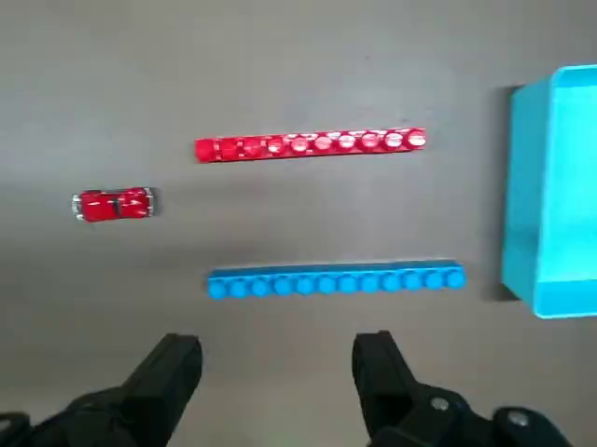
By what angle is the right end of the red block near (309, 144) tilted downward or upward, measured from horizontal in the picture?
upward by 3 degrees

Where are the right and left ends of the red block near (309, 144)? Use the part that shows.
(425, 138) and (195, 151)

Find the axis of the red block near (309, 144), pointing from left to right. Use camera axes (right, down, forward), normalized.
x=1.00, y=-0.05, z=-0.02

